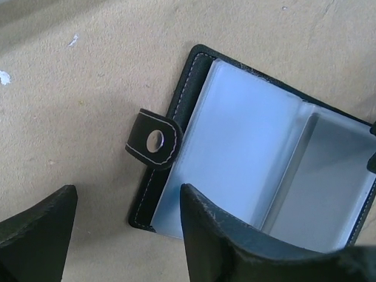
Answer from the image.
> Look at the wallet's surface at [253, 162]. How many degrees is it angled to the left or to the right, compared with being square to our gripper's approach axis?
right by 13°
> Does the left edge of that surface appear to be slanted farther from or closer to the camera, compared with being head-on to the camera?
closer
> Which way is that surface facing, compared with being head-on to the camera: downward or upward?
down
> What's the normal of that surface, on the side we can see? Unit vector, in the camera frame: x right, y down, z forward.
[0.34, 0.20, -0.92]
